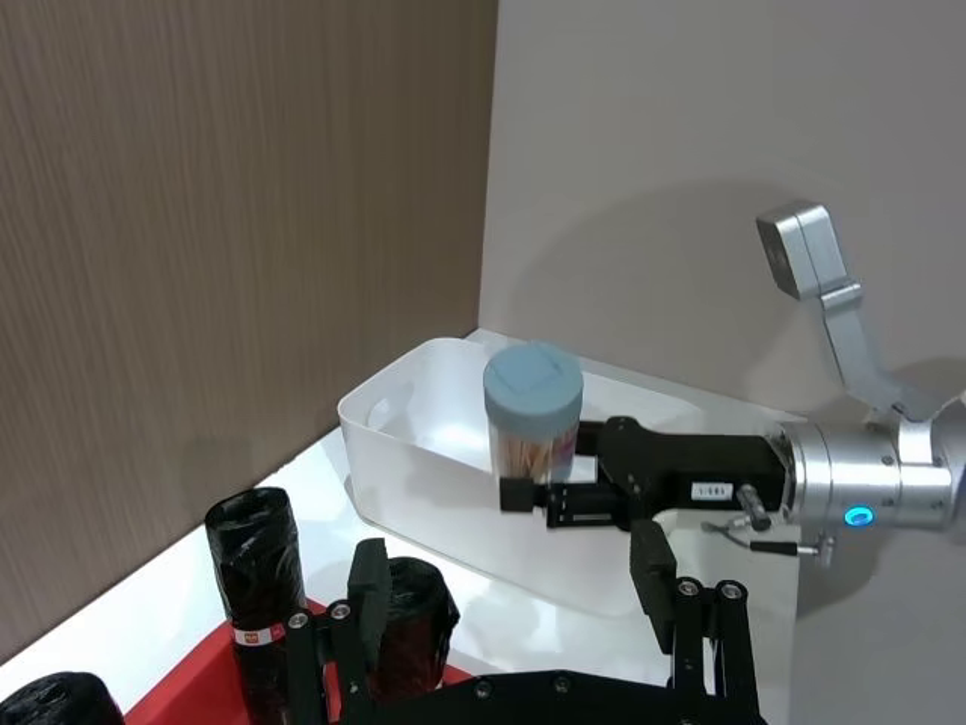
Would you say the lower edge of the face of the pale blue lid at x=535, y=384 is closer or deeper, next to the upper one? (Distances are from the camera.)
closer
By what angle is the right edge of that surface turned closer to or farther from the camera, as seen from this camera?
0°
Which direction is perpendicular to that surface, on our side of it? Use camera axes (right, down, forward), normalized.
[-0.06, -0.67, -0.74]
